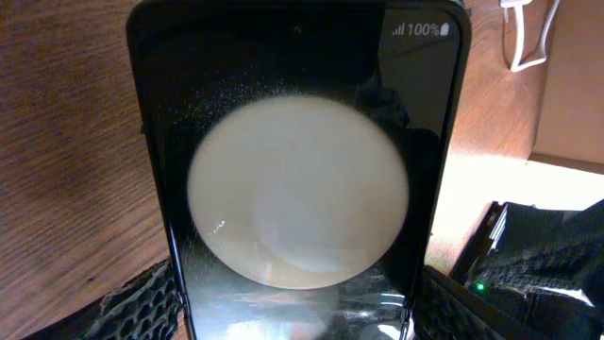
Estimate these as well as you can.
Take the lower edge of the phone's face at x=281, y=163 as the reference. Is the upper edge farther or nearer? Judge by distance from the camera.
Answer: Nearer
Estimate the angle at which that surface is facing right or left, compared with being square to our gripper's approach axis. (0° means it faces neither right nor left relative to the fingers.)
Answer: 1° right
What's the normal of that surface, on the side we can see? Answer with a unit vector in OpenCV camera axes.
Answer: [0.01, 0.33, -0.94]
